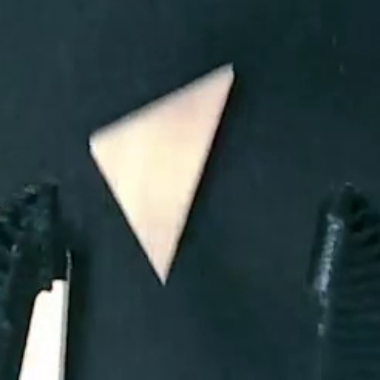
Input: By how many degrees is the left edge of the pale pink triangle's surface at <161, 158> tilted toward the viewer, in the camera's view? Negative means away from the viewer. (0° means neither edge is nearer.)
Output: -3
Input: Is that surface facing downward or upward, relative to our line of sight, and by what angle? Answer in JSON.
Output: {"direction": "down", "degrees": 12}
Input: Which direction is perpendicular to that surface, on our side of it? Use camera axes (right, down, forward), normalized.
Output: x=-0.01, y=0.25, z=-0.97
